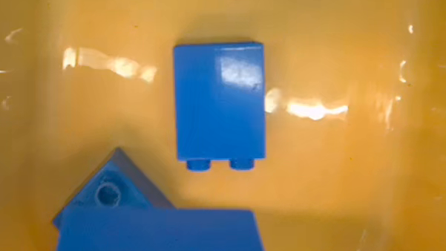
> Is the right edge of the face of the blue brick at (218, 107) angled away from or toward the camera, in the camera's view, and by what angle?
Away by 4°.
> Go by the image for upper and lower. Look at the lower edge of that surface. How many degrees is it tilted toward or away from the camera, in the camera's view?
Away by 8°.
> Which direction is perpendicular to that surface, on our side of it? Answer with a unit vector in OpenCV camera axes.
x=0.08, y=0.17, z=-0.98
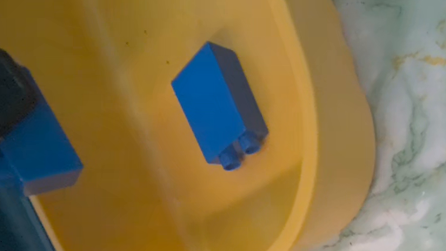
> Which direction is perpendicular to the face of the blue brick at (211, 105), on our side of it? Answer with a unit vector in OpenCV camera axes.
x=-0.70, y=-0.06, z=-0.71
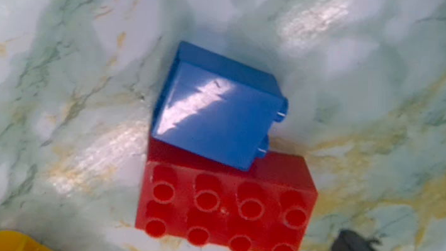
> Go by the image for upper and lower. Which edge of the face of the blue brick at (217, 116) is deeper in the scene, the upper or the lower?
Lower.
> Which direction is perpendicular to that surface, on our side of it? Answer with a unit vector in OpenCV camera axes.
x=0.09, y=0.54, z=-0.84
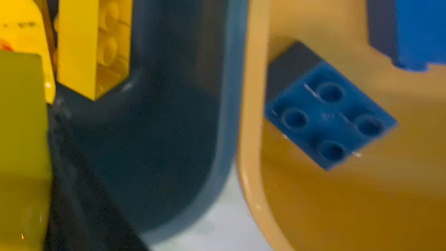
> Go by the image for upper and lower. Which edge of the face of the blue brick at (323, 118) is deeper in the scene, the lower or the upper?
Lower.
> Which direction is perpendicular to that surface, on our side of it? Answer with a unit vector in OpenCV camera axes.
x=0.20, y=0.44, z=-0.87
